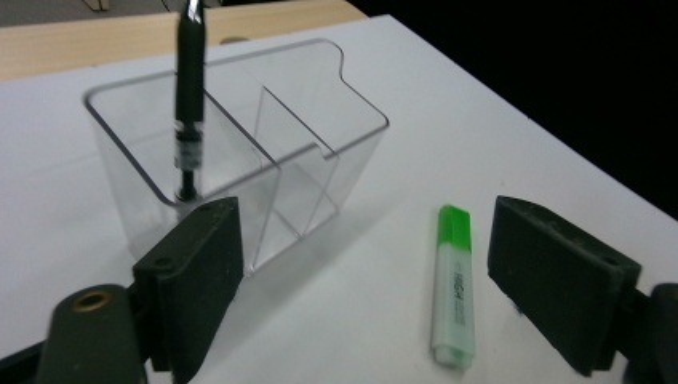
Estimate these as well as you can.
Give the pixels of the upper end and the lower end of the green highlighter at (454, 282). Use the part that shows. (455, 205) and (452, 367)
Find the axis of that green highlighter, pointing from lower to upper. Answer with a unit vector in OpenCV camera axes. x=0.24, y=-0.69, z=0.68
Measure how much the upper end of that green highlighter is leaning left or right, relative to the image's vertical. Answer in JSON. {"direction": "right", "degrees": 1}
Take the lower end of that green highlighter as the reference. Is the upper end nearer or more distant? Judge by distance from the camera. more distant
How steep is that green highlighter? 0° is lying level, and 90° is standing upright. 0 deg
